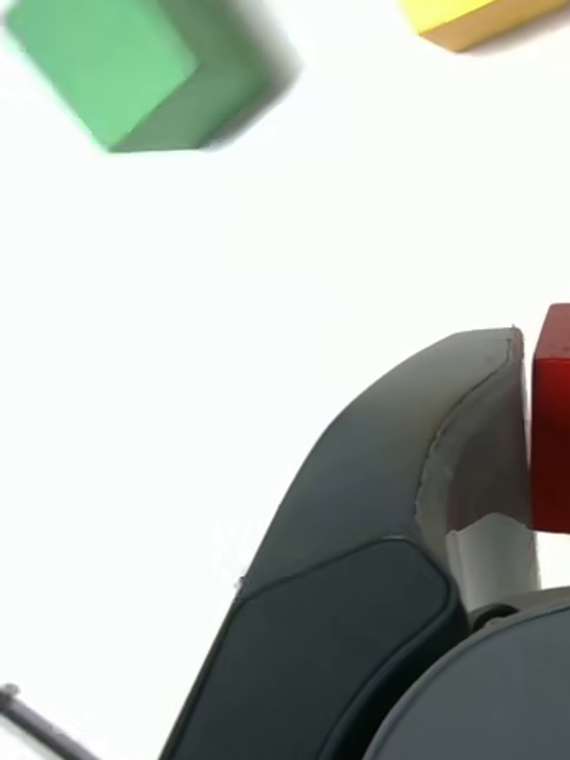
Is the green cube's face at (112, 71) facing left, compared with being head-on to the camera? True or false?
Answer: true
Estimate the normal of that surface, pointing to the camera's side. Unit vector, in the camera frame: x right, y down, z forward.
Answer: [-0.45, 0.34, -0.83]
